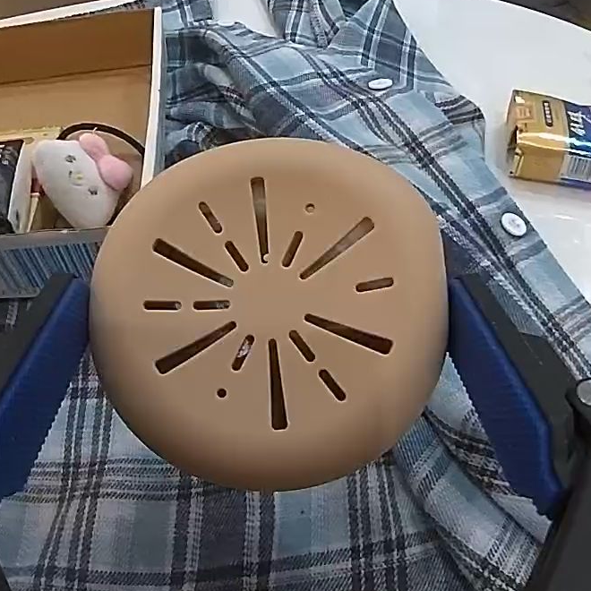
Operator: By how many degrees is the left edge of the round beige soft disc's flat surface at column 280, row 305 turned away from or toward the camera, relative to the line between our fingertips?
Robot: away from the camera by 4°
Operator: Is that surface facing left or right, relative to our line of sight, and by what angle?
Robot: left by 2°
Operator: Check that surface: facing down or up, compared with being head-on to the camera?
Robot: up
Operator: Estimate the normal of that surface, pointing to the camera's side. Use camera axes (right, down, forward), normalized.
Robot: [-0.01, -0.25, -0.97]
